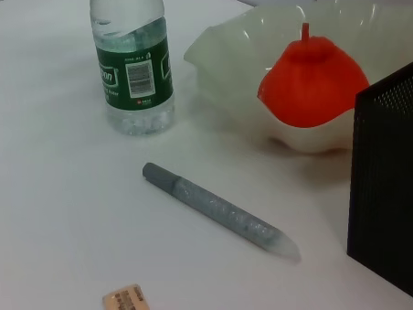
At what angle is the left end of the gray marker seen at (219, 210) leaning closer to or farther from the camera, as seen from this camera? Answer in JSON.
{"direction": "farther", "degrees": 31}
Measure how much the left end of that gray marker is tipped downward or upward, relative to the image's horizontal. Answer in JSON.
{"direction": "up", "degrees": 29}
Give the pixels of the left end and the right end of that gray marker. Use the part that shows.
(143, 167) and (301, 256)
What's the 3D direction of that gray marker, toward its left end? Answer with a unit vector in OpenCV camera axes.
x=-0.75, y=-0.36, z=0.56
